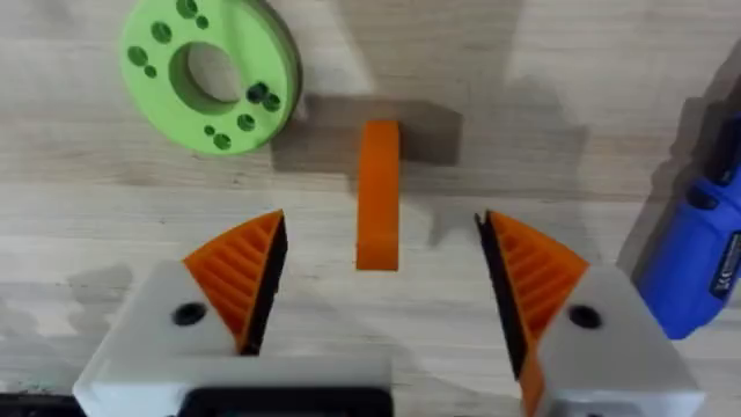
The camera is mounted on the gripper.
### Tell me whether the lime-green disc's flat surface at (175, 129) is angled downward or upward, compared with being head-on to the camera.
downward

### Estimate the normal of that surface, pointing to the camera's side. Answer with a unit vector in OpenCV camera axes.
(-0.05, 0.54, -0.84)

